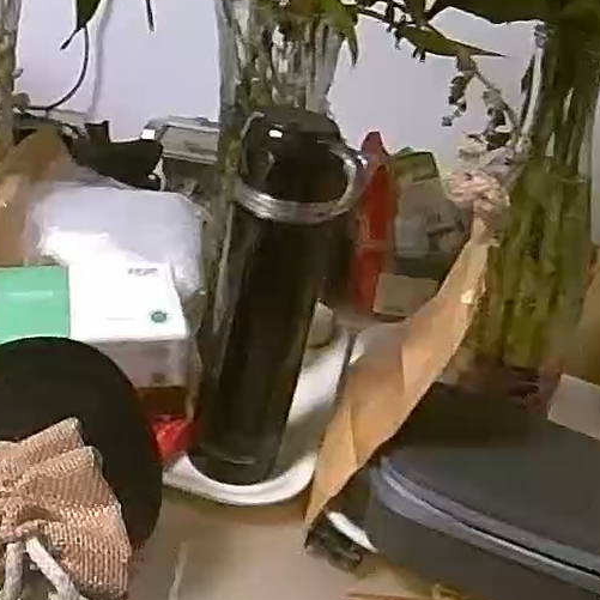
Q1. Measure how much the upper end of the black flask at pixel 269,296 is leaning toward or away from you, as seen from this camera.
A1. 28 degrees toward

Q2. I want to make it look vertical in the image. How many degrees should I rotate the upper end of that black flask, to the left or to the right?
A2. turn it 14 degrees left

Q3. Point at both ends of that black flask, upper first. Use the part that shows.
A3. 310,111 and 216,480

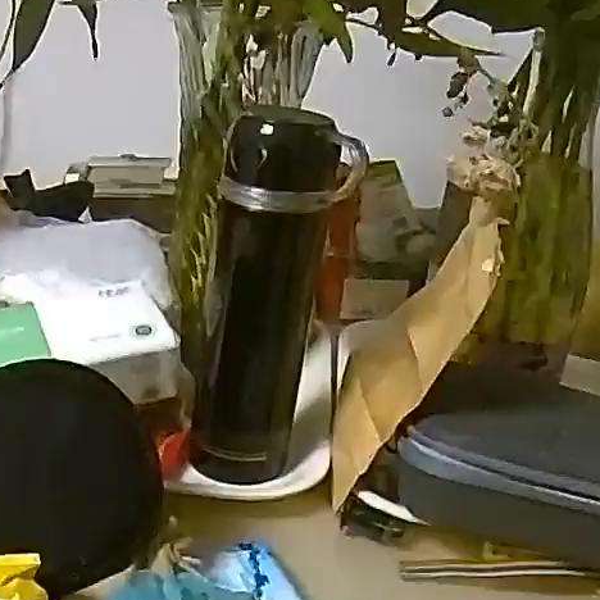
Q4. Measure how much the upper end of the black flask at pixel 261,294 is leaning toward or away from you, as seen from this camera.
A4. 25 degrees toward

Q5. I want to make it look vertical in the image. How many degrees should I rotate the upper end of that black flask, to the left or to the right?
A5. turn it 10 degrees left

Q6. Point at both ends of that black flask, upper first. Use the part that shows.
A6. 294,109 and 231,483

